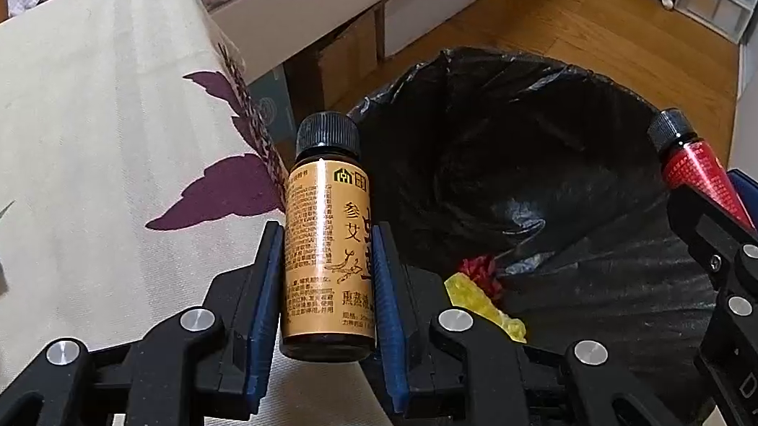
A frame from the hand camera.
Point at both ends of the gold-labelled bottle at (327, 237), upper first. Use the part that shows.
(328, 112) and (326, 362)
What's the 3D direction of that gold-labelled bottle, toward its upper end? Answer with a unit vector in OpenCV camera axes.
[-0.06, -0.88, 0.46]
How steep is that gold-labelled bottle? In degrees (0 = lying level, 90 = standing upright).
4 deg.
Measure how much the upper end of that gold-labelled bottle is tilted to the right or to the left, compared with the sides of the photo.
0 deg.
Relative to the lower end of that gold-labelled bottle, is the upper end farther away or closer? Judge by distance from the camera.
Farther away.
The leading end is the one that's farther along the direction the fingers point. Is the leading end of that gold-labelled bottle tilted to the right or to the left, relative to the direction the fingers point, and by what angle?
1 deg right.
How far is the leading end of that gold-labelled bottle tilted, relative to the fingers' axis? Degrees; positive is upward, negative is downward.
36
